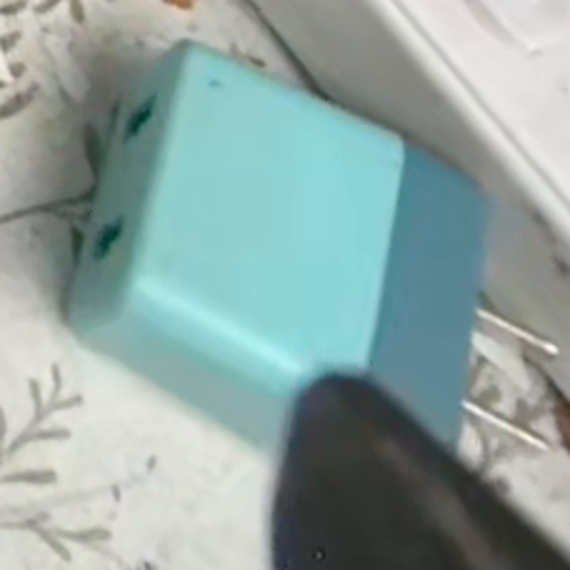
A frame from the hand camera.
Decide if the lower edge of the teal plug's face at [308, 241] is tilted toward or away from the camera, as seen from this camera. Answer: toward
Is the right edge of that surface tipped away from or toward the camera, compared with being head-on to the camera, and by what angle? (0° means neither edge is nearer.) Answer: 27 degrees away
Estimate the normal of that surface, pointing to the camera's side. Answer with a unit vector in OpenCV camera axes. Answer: [0.43, -0.24, -0.87]
